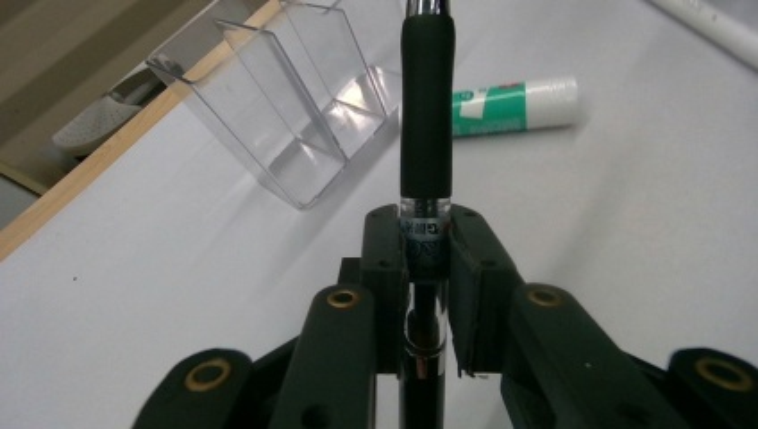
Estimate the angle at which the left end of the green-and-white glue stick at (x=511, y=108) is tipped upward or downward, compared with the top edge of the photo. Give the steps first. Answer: Ends: left (x=451, y=116); right (x=578, y=99)
Result: downward by 8 degrees
